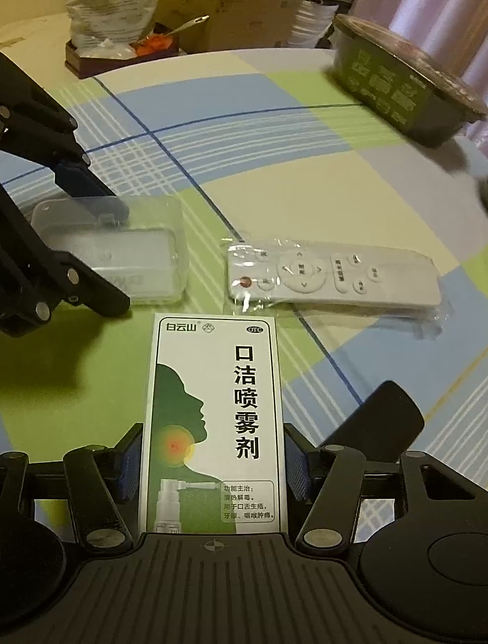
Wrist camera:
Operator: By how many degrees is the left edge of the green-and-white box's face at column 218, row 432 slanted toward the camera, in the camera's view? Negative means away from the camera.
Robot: 2
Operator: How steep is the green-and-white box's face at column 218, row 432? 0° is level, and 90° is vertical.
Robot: 13 degrees
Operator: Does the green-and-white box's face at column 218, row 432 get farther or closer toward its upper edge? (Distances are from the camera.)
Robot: farther
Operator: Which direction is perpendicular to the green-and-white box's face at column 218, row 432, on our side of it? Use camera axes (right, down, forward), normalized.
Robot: x=0.08, y=-0.59, z=-0.80
